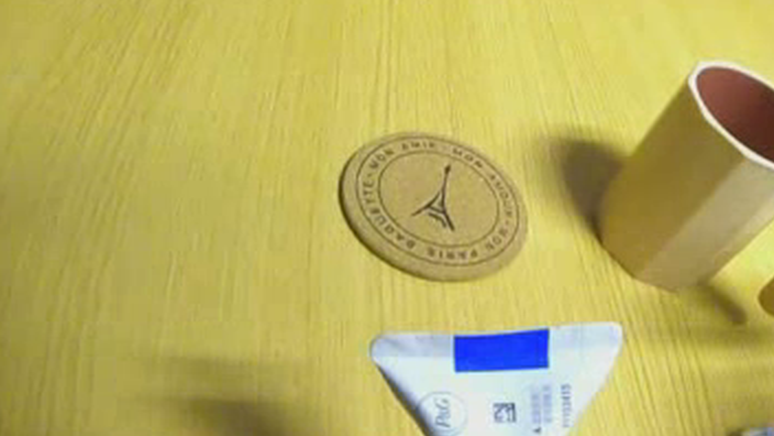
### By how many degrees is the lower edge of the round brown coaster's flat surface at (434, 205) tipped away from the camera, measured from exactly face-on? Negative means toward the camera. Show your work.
Normal (right, down, forward): [0.26, -0.57, -0.78]
Result: -38

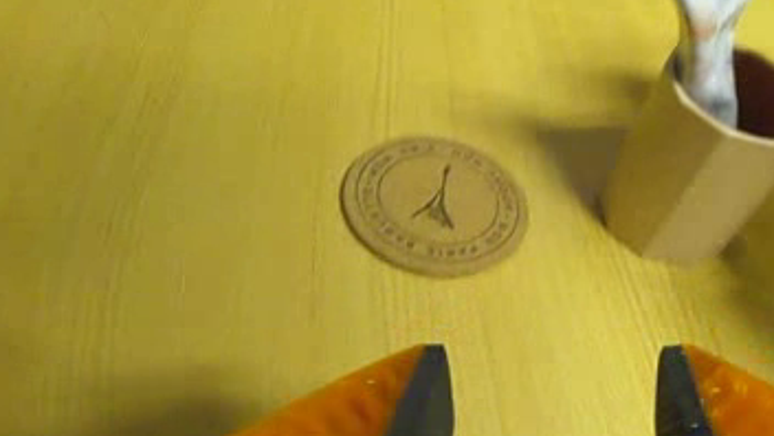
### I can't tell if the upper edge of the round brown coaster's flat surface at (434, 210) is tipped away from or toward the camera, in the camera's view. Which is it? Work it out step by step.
Normal (right, down, forward): [0.13, -0.55, -0.83]
Result: away

